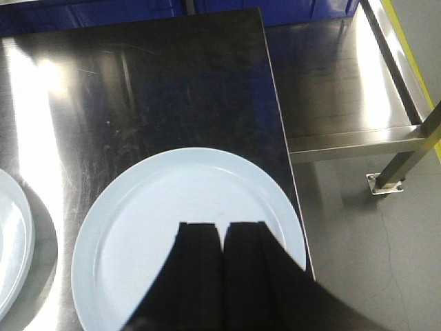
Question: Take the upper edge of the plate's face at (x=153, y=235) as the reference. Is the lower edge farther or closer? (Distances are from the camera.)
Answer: Closer.

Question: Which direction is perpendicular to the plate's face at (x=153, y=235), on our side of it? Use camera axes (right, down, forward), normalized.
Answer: x=-0.06, y=-0.45, z=-0.89

